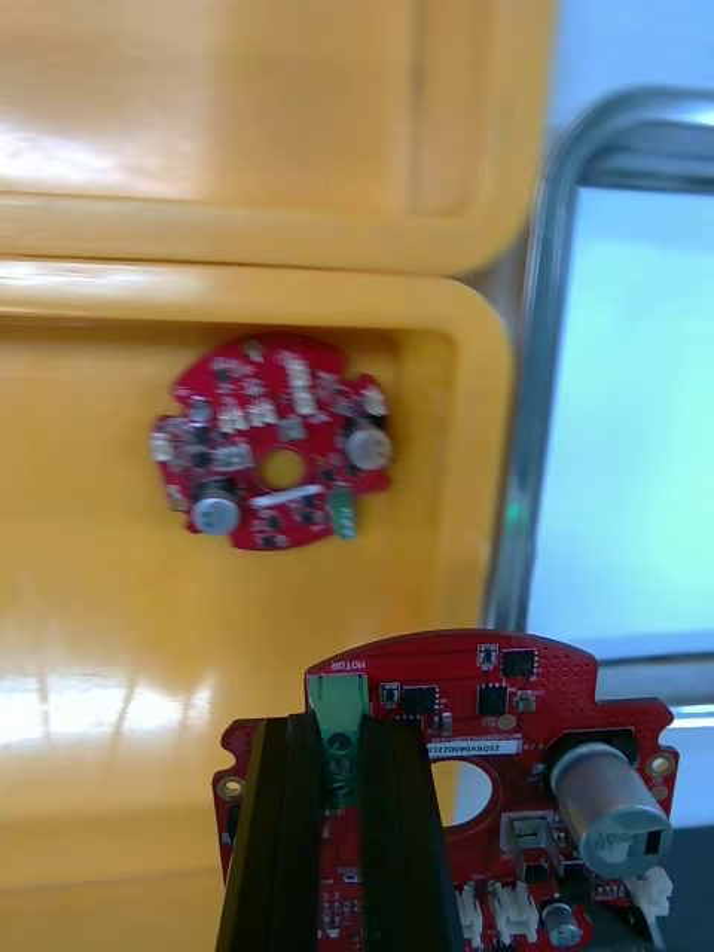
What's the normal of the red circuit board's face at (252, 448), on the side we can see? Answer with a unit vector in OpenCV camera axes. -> [0.22, 0.44, -0.87]
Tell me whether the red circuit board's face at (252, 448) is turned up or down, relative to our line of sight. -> Down.
